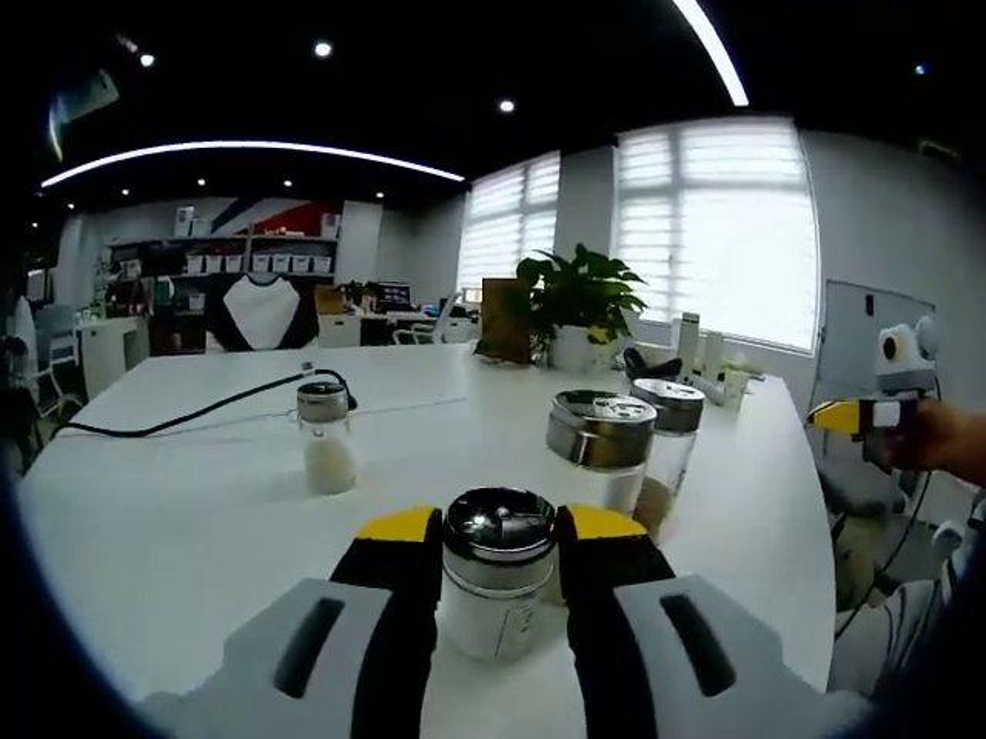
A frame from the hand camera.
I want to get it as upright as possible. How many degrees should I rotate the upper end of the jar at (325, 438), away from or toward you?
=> 0°
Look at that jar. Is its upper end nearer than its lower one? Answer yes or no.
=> Yes
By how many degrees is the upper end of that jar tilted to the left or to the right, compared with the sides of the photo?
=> Left by 6°
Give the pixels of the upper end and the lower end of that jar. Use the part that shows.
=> (321, 382) and (333, 493)
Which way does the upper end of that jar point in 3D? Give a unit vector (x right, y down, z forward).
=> [0.08, -0.98, -0.20]
